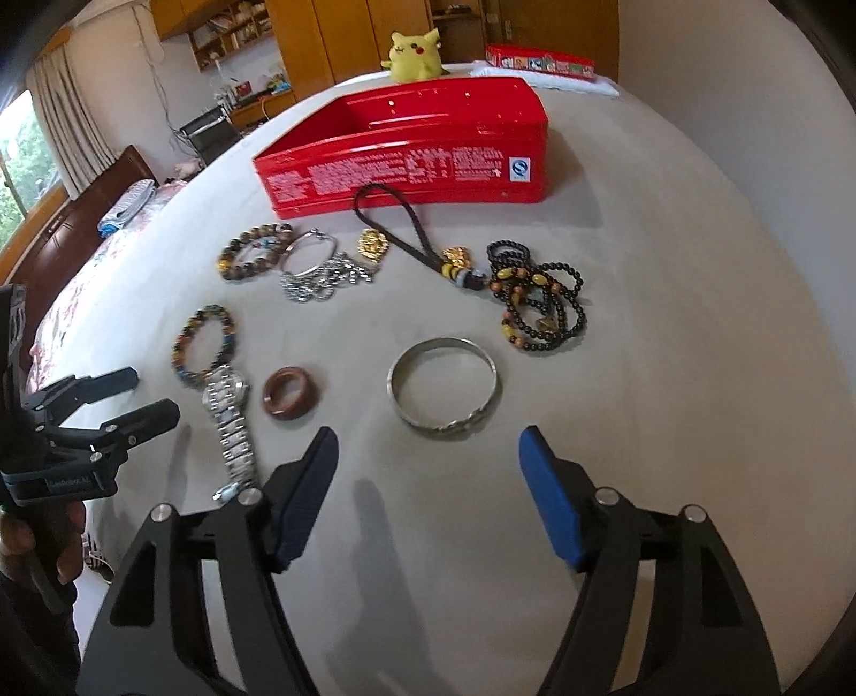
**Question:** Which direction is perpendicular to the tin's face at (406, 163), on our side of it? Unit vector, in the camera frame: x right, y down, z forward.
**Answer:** [-0.15, 0.81, -0.56]

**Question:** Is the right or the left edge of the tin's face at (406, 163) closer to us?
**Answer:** Right.

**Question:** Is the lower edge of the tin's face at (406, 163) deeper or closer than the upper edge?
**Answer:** Deeper.

